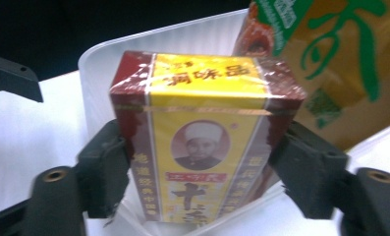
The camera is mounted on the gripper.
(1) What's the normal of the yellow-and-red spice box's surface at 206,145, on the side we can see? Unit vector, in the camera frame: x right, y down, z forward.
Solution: (0.03, 0.67, -0.74)
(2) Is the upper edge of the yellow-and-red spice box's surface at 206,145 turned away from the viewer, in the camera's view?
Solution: No.
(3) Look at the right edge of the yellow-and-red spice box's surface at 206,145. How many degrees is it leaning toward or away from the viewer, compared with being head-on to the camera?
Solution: 6 degrees away from the viewer.
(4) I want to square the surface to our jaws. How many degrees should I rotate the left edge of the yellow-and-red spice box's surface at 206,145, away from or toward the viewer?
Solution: Turn it 1 degree toward the viewer.
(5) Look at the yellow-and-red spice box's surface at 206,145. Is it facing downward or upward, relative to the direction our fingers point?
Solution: Downward.
